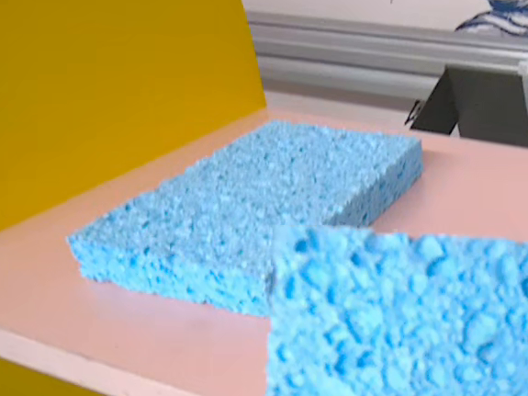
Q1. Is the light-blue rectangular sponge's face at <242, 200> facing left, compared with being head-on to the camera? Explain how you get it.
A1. Normal (right, down, forward): (-0.19, -0.91, -0.37)
Result: Yes

